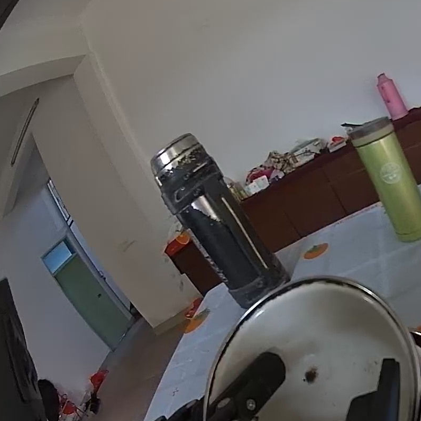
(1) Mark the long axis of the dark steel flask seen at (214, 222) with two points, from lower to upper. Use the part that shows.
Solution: (267, 297) and (169, 144)
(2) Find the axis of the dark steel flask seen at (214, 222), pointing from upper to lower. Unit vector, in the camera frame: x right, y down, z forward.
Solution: (0.56, 0.83, 0.03)
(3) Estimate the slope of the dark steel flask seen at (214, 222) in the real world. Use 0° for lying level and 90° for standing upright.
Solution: 88 degrees
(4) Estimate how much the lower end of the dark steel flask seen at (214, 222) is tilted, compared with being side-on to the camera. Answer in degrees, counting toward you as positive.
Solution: -4
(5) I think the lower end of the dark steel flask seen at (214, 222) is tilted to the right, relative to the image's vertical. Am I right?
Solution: yes
